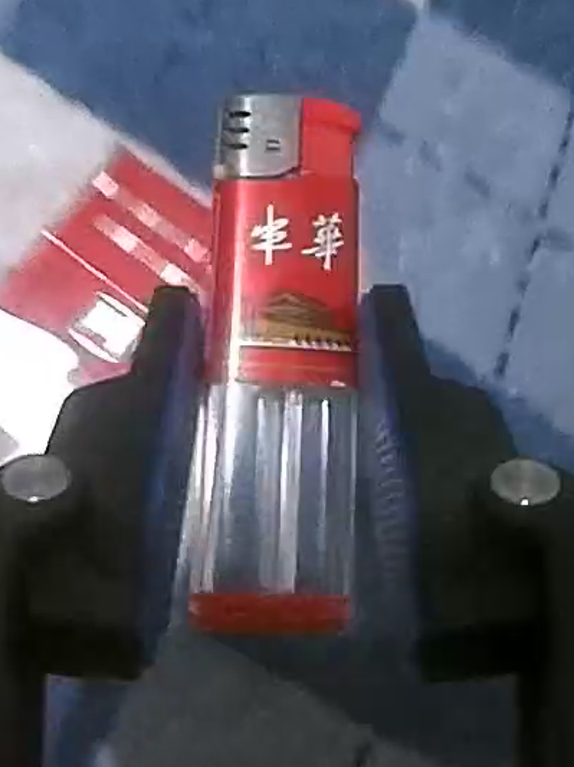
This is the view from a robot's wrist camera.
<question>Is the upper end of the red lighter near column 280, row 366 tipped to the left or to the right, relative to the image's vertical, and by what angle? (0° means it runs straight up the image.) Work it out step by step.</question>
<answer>Ends: upper column 296, row 93; lower column 262, row 636
Result: To the right by 4 degrees</answer>
